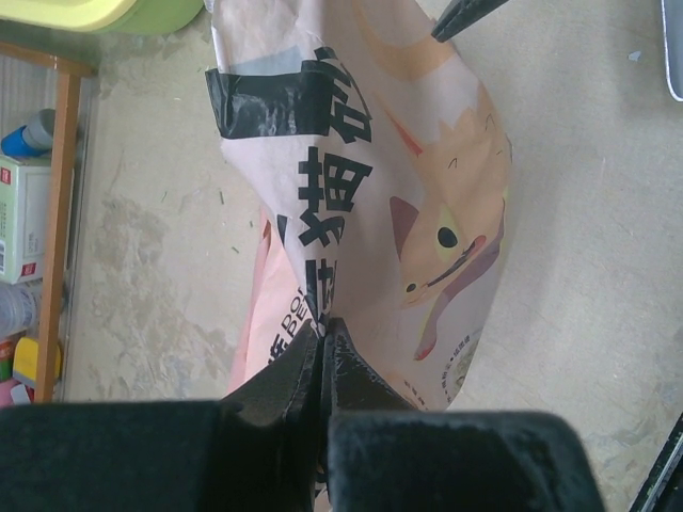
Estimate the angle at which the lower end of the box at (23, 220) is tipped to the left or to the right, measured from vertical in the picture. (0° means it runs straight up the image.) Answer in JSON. {"direction": "left", "degrees": 4}
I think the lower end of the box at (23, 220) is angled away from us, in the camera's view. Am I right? yes
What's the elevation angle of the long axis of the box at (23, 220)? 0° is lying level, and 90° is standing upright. 0 degrees
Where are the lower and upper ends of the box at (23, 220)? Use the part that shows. (19, 283) and (27, 156)
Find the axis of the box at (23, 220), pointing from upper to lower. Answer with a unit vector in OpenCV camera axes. [-0.27, 0.93, 0.26]
